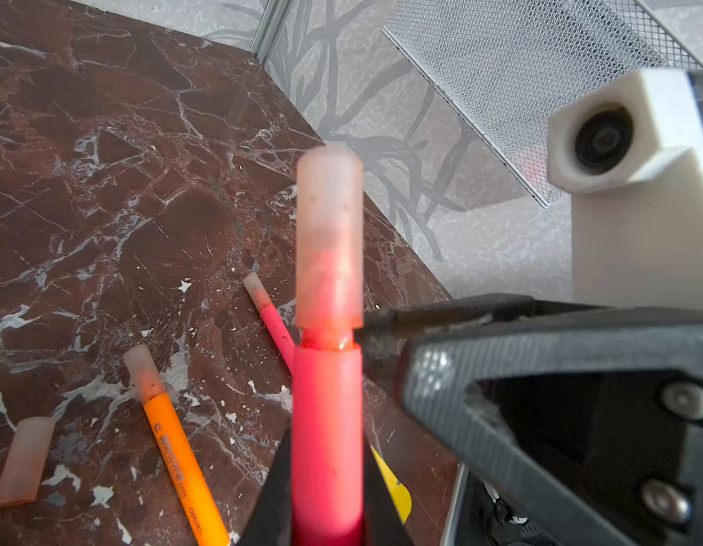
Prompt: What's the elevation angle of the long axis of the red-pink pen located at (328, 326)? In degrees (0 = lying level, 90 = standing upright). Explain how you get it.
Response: Ends: lower (332, 545); upper (325, 146)
Axis, upper to lower (right, down, forward): x=0.03, y=0.99, z=-0.10
Up: x=0.60, y=-0.55, z=-0.57
Result: 29°

